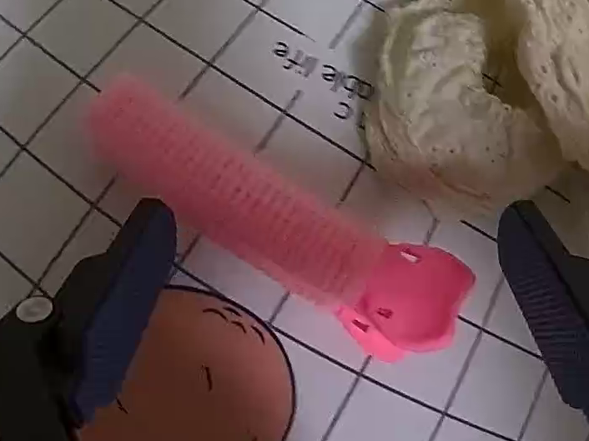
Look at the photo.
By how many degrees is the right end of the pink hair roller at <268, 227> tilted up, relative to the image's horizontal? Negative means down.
-34
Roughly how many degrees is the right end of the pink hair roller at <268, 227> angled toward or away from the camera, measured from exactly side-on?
1 deg away
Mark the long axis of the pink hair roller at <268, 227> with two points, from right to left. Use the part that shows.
<452, 339> and <95, 98>
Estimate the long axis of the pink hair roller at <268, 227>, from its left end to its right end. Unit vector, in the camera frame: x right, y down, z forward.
(0.83, 0.56, 0.05)
